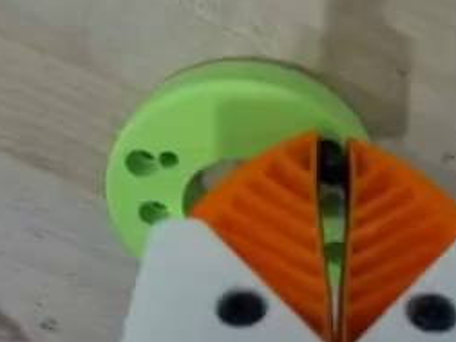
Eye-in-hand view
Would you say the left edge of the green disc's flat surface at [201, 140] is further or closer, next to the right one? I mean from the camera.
Further
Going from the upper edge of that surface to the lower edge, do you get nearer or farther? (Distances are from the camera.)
Farther
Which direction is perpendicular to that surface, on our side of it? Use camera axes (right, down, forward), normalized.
[-0.17, 0.50, -0.85]
